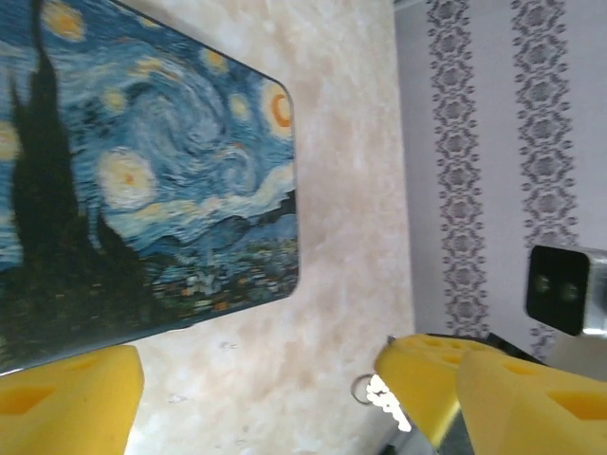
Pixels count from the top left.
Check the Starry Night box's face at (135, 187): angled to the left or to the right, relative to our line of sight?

right

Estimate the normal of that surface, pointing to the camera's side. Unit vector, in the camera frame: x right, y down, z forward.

(0.83, -0.05, -0.55)

